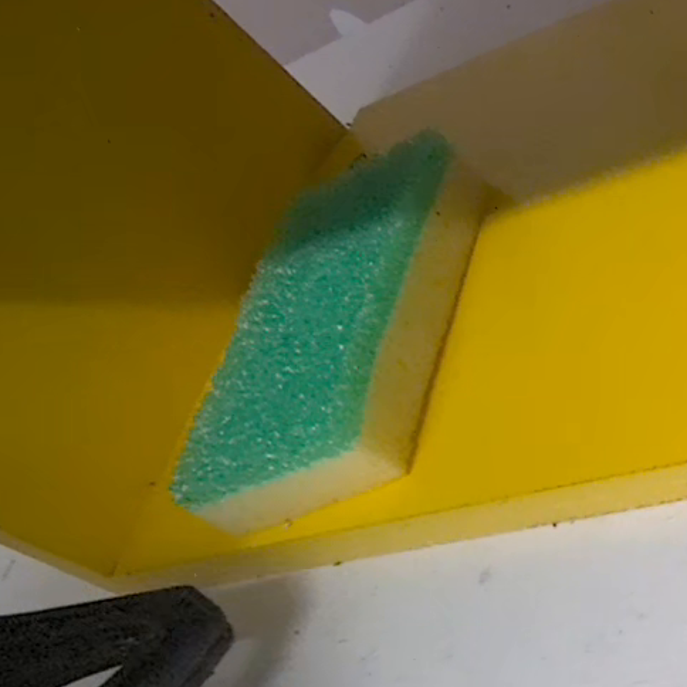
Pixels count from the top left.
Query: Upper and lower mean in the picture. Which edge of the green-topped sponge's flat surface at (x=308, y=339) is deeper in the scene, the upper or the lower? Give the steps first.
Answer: Normal (right, down, forward): [-0.74, -0.56, -0.37]
Result: Upper.
